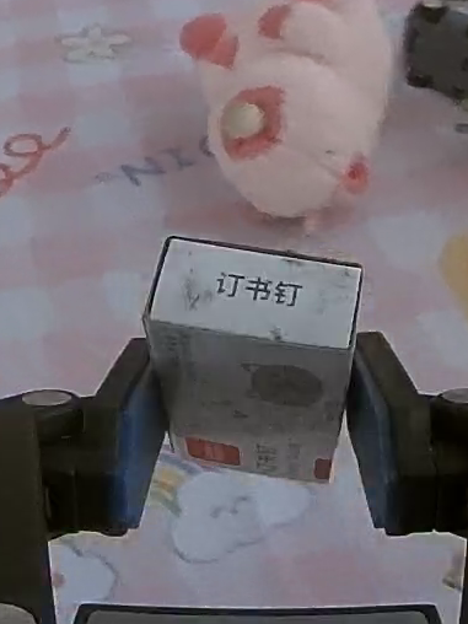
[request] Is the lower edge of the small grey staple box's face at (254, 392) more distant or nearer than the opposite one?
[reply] more distant
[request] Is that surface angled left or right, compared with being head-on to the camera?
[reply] left
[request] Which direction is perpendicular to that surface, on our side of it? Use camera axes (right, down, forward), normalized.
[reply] [-0.20, 0.72, -0.66]
